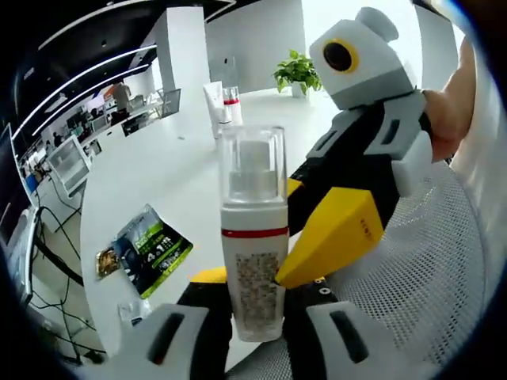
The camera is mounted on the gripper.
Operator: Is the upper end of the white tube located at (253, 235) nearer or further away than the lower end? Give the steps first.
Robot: Ends: upper (255, 126); lower (252, 341)
Axis, lower to upper (right, down, forward): [0.02, -1.00, -0.08]
Result: Nearer.
